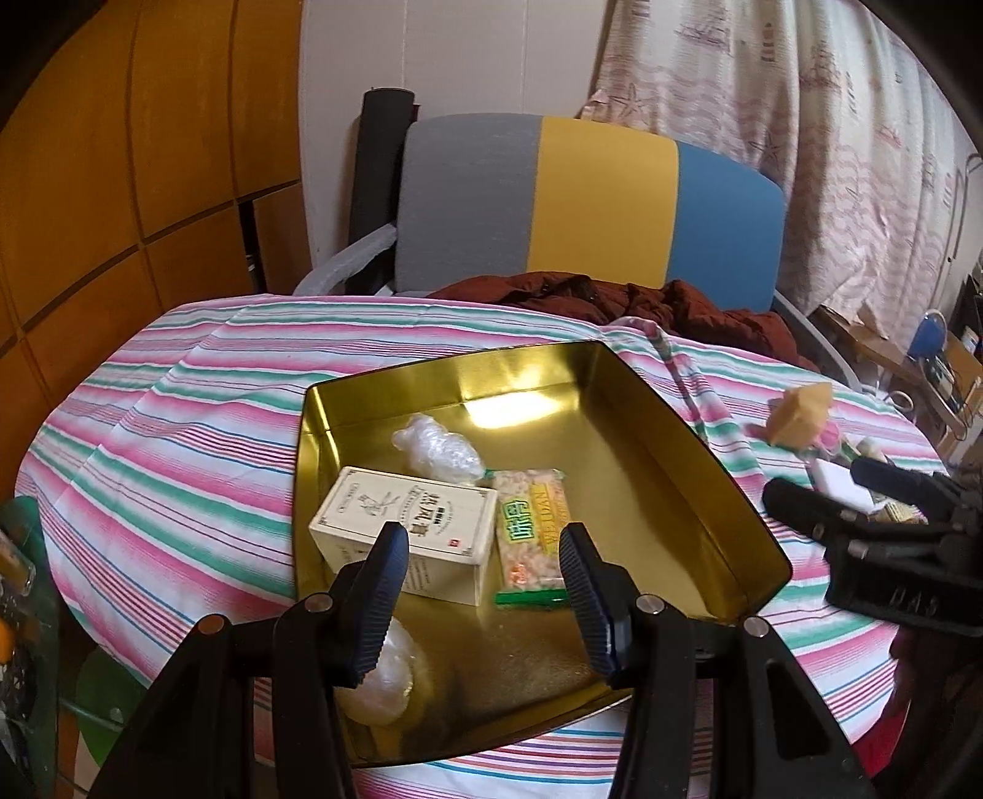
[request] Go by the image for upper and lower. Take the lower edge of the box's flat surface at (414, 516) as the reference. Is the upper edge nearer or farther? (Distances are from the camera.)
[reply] Farther
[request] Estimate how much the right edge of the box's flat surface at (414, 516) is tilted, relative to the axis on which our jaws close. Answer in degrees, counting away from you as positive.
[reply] -1
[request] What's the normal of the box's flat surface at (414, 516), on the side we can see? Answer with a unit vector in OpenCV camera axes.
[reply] (0.02, -0.82, -0.58)
